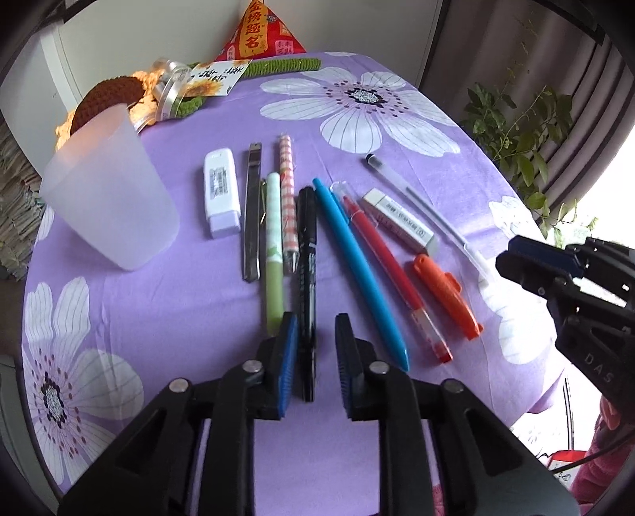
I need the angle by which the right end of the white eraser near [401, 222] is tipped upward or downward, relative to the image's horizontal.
down by 39 deg
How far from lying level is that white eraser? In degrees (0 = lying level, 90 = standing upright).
1 deg
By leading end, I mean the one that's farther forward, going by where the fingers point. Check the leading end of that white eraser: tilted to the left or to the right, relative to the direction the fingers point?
left
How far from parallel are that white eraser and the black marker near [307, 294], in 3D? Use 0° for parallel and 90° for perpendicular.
46 deg
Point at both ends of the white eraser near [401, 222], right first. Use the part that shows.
[435, 251] and [365, 194]
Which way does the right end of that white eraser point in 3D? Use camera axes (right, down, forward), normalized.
(0.73, 0.64, -0.25)
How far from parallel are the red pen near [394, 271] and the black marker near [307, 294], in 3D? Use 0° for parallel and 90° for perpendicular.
26 deg
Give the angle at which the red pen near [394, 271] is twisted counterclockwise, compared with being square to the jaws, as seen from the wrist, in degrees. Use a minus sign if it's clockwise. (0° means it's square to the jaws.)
33
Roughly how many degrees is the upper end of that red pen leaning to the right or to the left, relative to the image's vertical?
left by 32 deg
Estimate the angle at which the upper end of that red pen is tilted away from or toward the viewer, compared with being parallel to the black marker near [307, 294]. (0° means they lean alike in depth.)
toward by 11 deg
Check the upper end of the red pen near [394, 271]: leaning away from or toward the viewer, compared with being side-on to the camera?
away
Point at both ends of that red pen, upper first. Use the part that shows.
[334, 182] and [446, 363]
